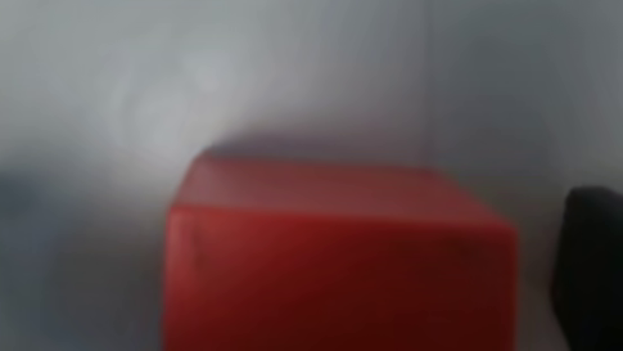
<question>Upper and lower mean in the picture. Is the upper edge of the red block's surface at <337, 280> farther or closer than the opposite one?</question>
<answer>Closer</answer>
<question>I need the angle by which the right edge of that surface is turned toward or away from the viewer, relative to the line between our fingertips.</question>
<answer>Toward the viewer by 7 degrees</answer>
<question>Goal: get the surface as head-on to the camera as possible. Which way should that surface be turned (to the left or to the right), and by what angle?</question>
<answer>Turn it to the left by 3 degrees</answer>
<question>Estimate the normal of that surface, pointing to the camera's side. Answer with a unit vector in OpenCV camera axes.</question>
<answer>x=0.03, y=0.15, z=-0.99</answer>
